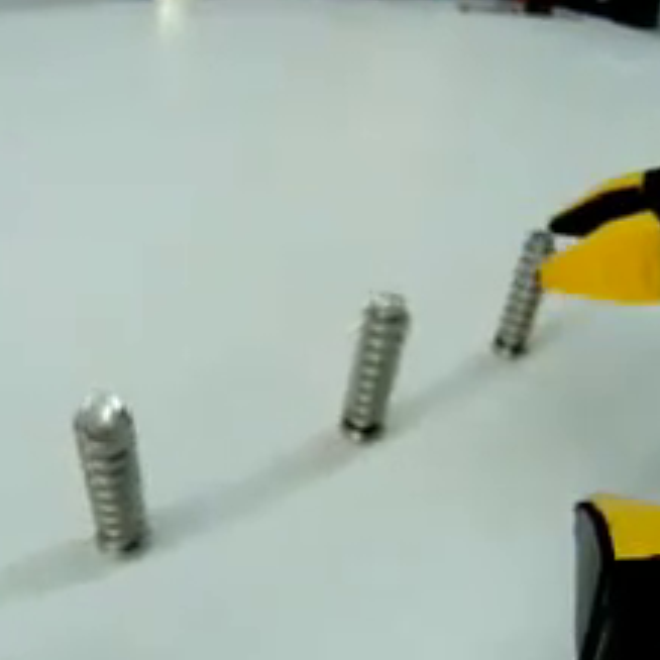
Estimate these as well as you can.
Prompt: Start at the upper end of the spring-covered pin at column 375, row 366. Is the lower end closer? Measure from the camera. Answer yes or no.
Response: no

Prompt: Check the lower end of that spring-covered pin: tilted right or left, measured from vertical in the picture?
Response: left

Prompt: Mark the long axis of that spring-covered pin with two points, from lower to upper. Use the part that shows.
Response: column 356, row 438 and column 391, row 293

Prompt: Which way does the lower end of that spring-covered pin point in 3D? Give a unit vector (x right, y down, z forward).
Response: x=-0.13, y=0.78, z=0.61

